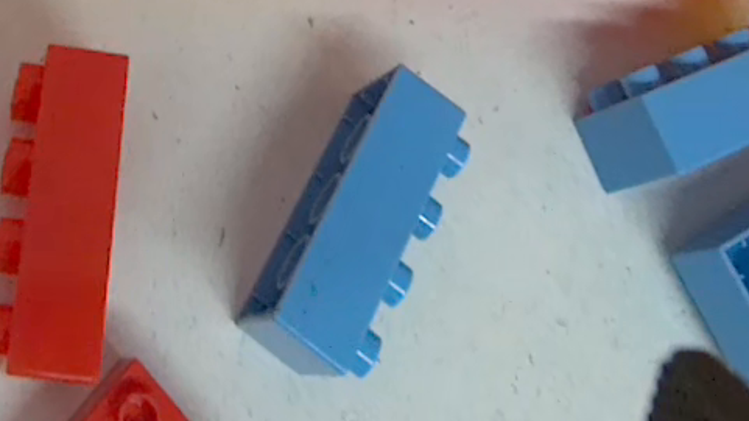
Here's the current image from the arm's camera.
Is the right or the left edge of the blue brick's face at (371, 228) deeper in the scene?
Right.

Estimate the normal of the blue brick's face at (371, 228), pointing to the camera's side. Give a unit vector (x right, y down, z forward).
x=0.36, y=-0.13, z=-0.92

